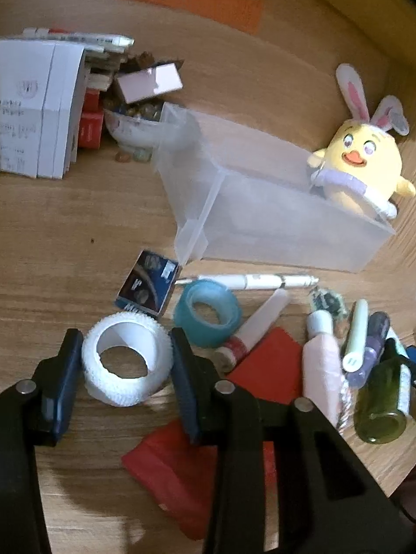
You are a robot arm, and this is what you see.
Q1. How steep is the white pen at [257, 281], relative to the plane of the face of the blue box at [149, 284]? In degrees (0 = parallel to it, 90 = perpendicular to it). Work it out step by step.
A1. Ends: right [318, 282]; left [196, 281]
Axis, left to right (right, down, forward): [0.87, 0.02, 0.49]
Other normal: [0.38, -0.64, -0.67]
Result: 1 degree

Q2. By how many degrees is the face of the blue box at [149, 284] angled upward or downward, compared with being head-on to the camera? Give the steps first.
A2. Normal (right, down, forward): [0.38, -0.64, -0.67]
Result: 39 degrees upward

